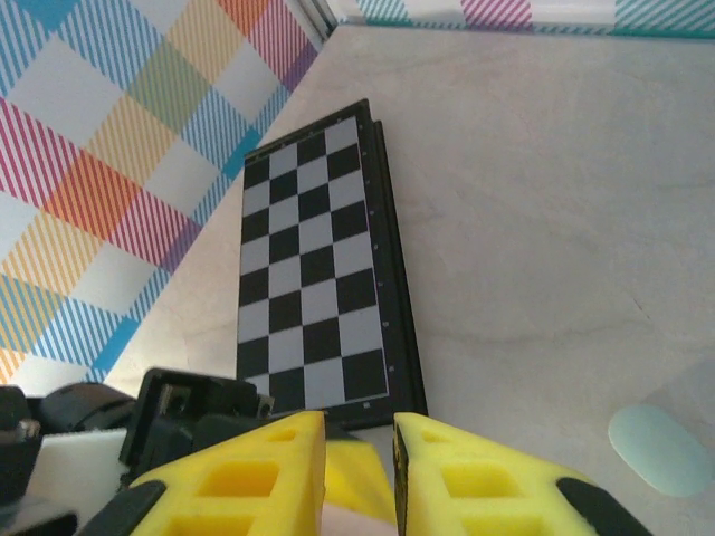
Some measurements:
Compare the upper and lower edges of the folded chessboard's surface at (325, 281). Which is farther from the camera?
upper
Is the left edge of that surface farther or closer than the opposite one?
farther
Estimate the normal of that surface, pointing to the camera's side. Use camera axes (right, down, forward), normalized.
[-0.44, -0.39, -0.81]
